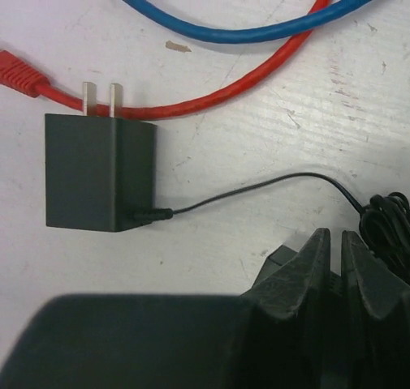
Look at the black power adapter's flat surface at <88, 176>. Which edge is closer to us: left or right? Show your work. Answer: Normal (right, down, forward): x=-0.41, y=0.11, z=-0.91
Result: right
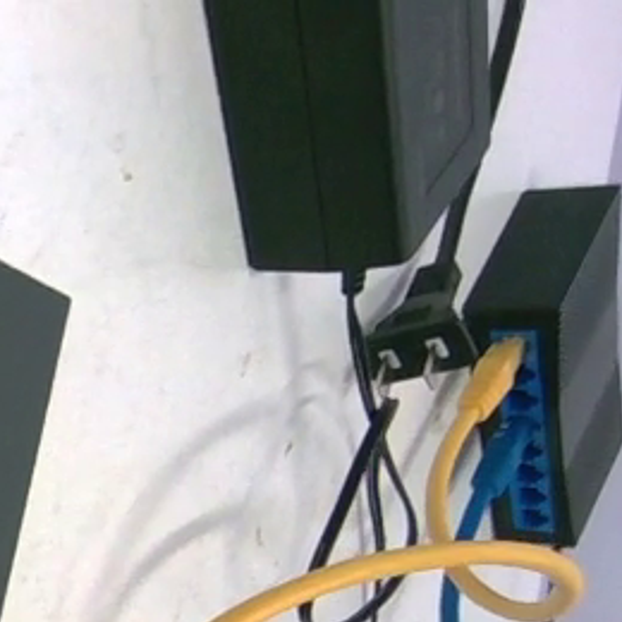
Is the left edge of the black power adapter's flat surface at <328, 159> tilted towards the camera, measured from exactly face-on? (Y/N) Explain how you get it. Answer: Normal (right, down, forward): x=-0.28, y=0.54, z=-0.80
Result: N
